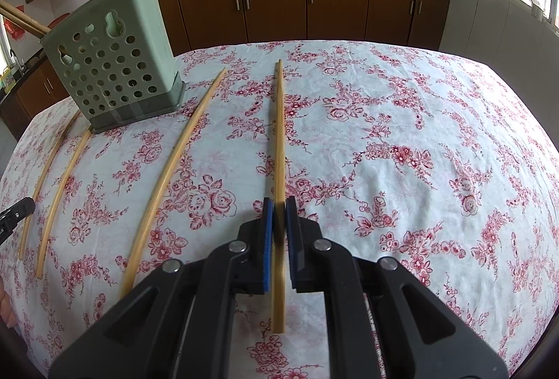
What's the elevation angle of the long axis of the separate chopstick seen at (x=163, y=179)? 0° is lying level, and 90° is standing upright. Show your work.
Ends: upper (x=225, y=68); lower (x=124, y=298)
Axis, lower to upper (right, down, forward): (0.14, -0.87, 0.48)
Up: (-0.04, -0.50, -0.87)
Result: 1°
